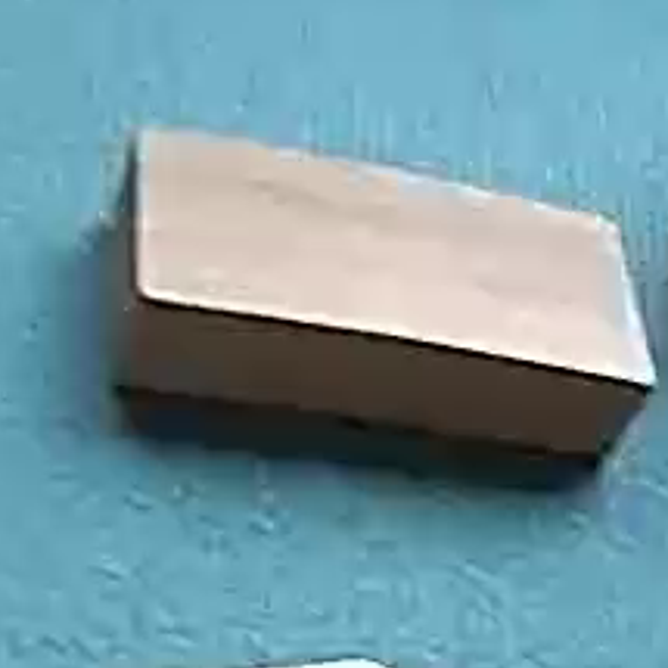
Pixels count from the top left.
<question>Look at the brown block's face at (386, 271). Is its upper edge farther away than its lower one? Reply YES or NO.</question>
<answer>YES</answer>
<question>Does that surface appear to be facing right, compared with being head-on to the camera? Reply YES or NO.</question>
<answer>YES</answer>
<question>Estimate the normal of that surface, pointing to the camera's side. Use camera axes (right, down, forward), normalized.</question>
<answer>[0.33, -0.65, -0.68]</answer>
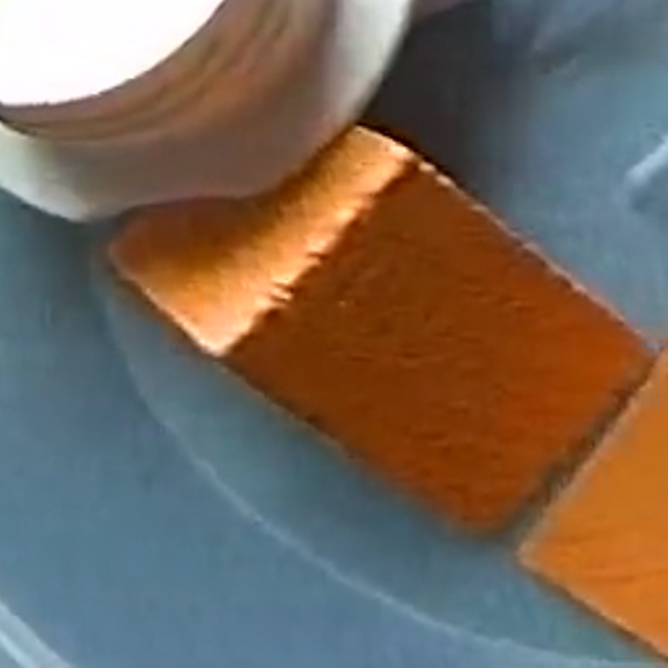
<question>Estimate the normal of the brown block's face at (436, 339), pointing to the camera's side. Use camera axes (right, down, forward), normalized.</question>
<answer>[0.36, 0.31, -0.88]</answer>
